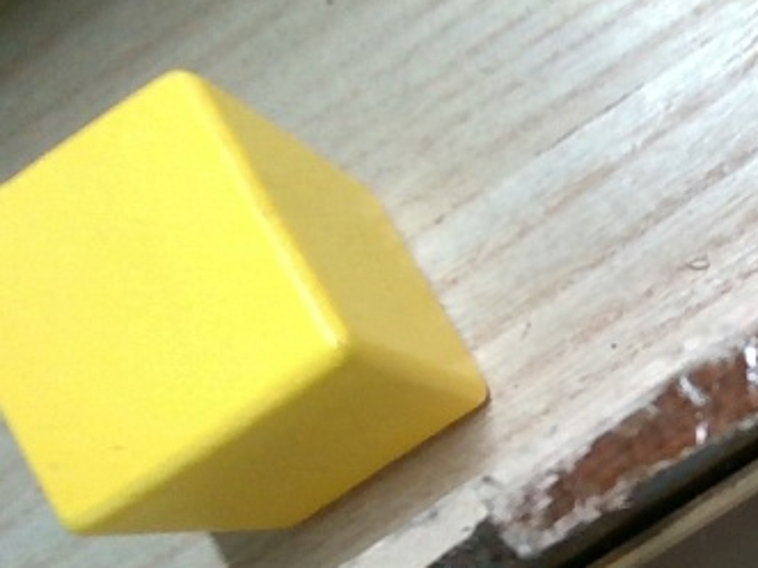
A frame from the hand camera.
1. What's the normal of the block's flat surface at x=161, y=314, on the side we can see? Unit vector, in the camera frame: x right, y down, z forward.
(-0.47, -0.24, -0.85)
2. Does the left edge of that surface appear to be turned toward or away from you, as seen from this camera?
Away
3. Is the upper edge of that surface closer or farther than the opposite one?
Farther
